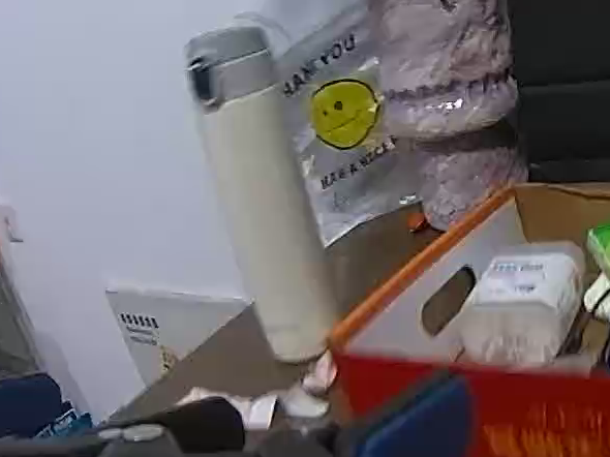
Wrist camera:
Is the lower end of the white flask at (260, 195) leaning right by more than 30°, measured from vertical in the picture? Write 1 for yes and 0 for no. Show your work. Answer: Ends: lower (313, 358); upper (221, 29)
Result: 0
